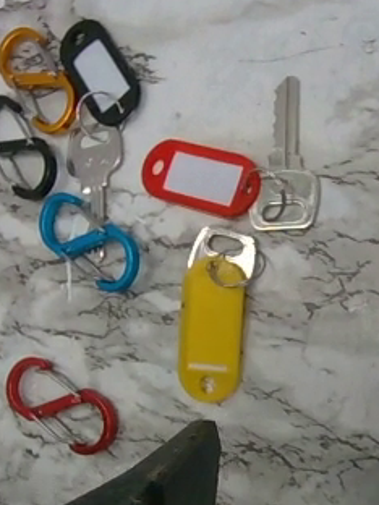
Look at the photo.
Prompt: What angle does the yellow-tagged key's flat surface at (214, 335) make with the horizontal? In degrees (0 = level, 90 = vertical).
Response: 9°

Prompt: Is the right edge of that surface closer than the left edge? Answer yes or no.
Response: yes

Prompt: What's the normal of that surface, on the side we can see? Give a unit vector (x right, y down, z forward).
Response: [-0.44, -0.09, -0.89]

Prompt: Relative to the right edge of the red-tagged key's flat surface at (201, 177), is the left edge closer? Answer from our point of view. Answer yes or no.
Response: no

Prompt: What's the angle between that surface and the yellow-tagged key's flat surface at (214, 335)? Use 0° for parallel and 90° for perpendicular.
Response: 12°

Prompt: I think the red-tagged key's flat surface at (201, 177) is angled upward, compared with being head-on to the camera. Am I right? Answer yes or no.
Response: yes

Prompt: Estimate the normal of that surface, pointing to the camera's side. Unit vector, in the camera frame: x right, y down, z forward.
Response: [-0.55, -0.25, -0.80]

